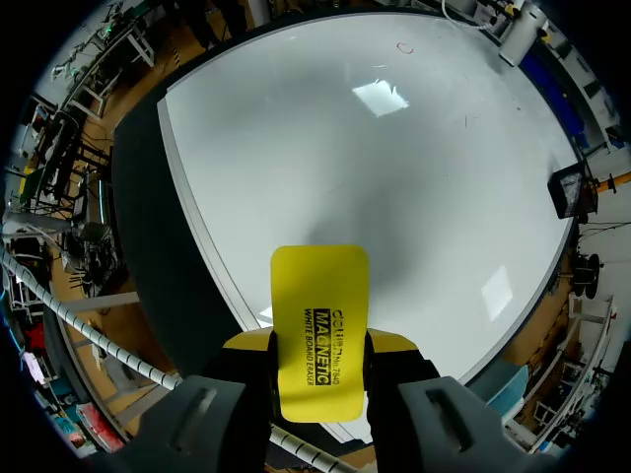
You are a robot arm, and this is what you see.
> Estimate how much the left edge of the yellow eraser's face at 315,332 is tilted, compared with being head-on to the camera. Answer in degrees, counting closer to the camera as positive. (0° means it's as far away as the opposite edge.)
-2
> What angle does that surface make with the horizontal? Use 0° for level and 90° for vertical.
5°
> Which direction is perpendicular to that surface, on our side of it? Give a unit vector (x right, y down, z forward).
x=-0.03, y=-0.19, z=-0.98
